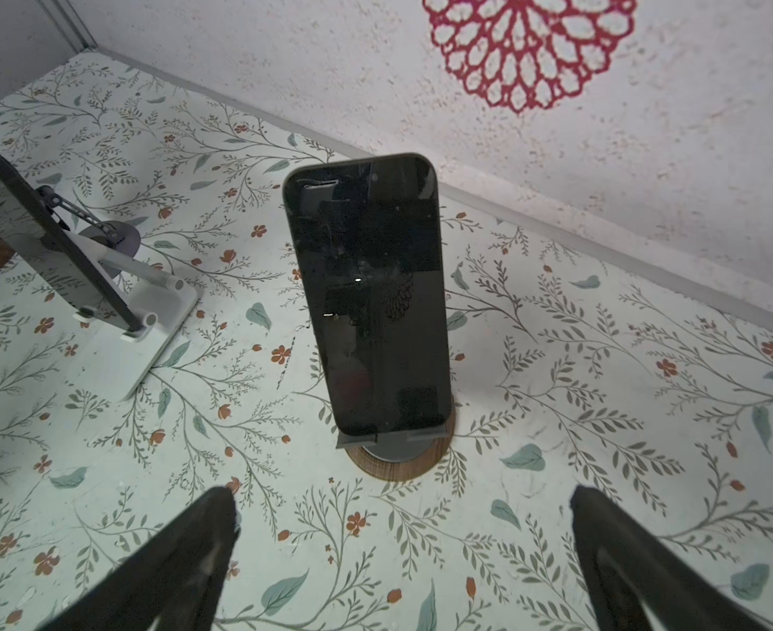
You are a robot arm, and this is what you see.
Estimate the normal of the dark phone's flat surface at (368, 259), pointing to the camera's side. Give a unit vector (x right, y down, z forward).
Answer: x=-0.03, y=0.52, z=-0.85
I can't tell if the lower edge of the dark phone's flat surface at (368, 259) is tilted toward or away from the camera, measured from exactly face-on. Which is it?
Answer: Away
